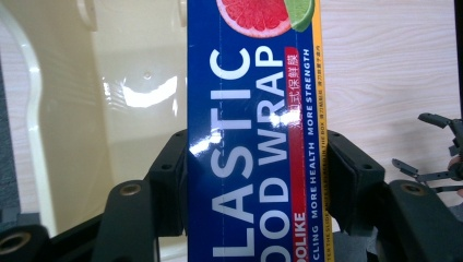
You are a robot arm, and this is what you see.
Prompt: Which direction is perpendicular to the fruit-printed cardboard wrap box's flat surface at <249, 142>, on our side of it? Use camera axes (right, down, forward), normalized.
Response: [0.06, -0.09, -0.99]

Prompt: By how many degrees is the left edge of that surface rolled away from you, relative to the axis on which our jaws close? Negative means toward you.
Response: -4

